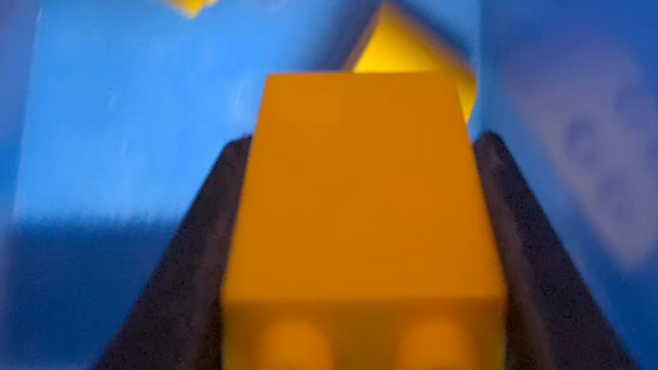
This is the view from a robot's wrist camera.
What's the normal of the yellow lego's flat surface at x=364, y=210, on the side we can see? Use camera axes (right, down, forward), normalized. (0.02, -0.72, -0.69)
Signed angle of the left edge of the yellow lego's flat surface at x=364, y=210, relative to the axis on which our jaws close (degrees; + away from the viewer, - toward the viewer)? -2
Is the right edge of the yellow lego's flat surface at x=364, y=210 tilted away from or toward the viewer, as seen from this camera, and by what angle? Away by 3 degrees.
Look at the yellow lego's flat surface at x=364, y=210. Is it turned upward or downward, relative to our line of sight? Up.
